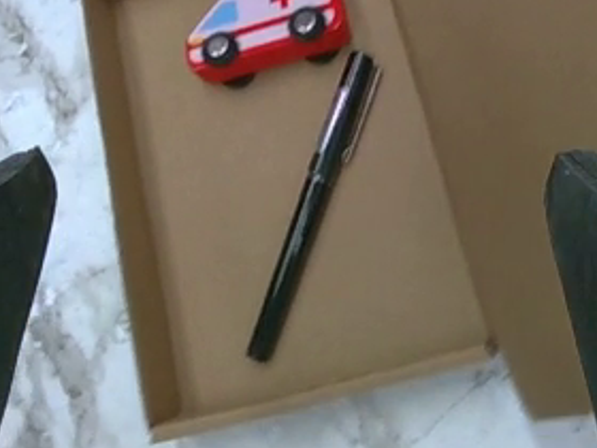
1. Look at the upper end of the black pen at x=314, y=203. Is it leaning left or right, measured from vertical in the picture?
Right.
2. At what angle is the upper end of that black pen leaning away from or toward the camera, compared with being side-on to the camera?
3 degrees away.
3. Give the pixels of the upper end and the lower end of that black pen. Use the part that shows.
x=370, y=55 and x=254, y=359
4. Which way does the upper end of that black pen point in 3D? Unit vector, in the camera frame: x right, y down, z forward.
[0.36, -0.93, 0.01]
